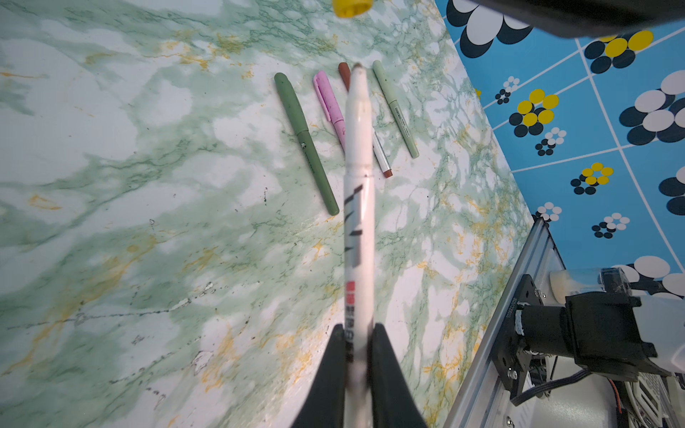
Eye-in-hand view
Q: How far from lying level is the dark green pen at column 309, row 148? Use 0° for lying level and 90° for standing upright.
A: 1°
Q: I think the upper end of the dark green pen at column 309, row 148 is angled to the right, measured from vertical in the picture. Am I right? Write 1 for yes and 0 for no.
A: 0
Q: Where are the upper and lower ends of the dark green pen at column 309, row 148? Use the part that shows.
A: column 278, row 72 and column 335, row 215
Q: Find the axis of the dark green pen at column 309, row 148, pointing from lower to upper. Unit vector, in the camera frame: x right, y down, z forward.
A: x=-0.40, y=-0.92, z=-0.04
